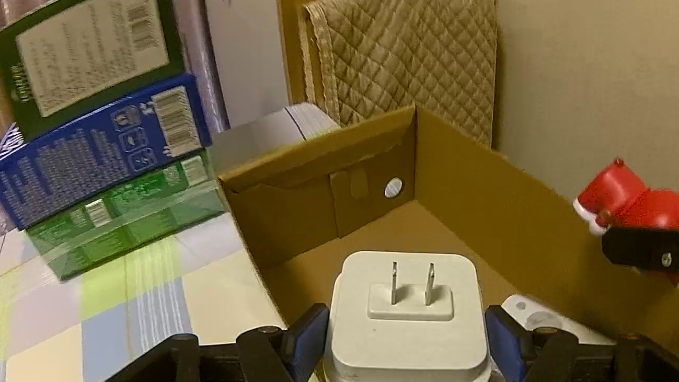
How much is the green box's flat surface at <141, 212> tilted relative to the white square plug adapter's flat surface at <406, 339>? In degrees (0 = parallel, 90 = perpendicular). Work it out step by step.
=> Normal (right, down, forward): [0.42, 0.53, -0.74]
Other normal: [-0.07, -0.83, -0.55]
Result: 87°
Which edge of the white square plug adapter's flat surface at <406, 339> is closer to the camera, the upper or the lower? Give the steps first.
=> Normal (right, down, forward): [-0.07, -0.83, -0.55]
Result: Lower
